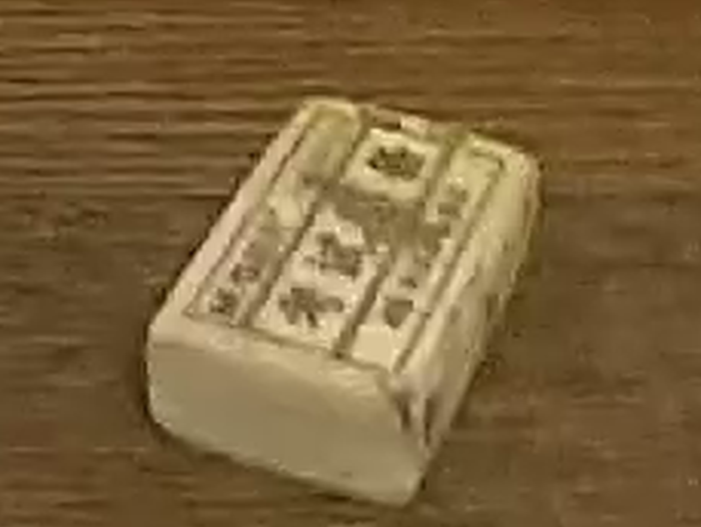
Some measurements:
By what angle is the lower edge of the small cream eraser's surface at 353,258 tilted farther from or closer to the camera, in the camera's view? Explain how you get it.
Normal (right, down, forward): x=0.04, y=-0.72, z=-0.70
Result: Closer by 46°
